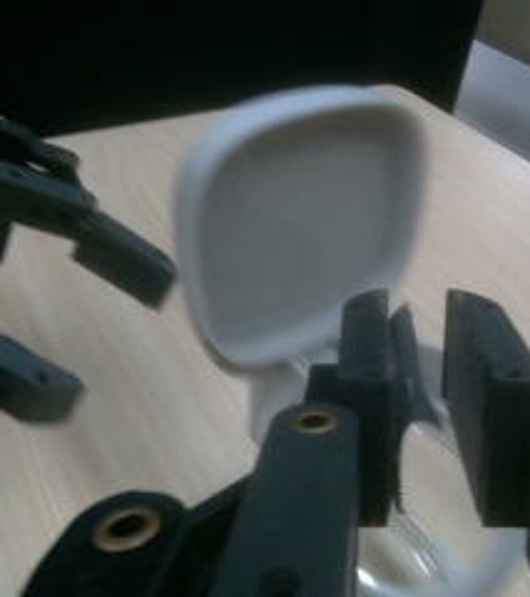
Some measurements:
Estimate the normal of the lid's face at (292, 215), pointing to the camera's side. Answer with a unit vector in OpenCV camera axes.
(0.53, 0.64, -0.55)
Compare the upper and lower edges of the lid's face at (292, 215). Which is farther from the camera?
The lower edge
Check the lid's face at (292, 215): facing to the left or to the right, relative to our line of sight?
Right
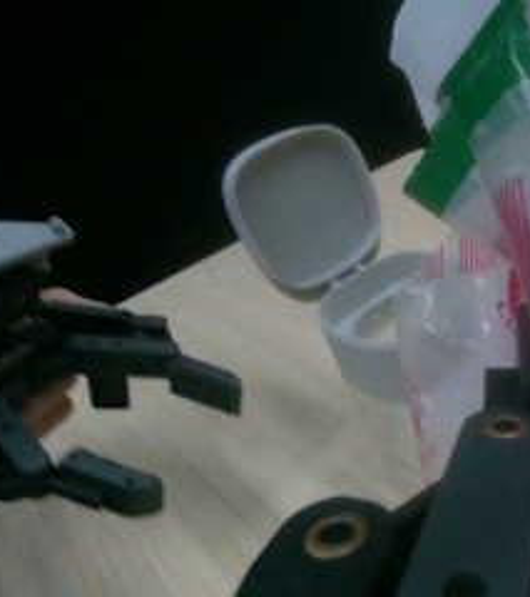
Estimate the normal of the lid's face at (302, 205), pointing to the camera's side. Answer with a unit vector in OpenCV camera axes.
(0.52, 0.30, -0.80)
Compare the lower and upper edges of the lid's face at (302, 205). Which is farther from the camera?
The lower edge
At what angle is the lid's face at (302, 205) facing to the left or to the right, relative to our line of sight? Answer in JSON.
{"direction": "right", "degrees": 35}
